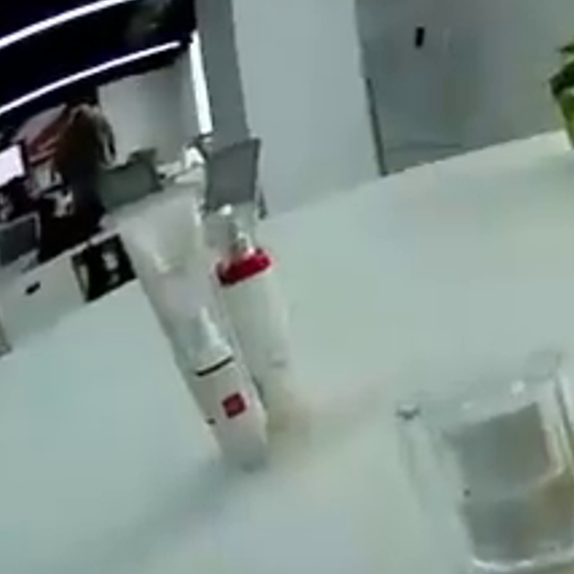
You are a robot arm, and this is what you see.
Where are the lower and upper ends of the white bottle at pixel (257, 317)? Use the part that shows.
(290, 424) and (231, 208)
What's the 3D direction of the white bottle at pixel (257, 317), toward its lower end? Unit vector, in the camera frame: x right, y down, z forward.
[0.26, 0.95, 0.20]
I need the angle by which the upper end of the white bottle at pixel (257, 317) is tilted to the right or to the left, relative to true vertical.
3° right
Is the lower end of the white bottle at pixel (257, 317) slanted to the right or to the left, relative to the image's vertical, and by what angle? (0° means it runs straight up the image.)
15° right
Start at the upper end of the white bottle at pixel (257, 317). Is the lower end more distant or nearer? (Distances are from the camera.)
more distant
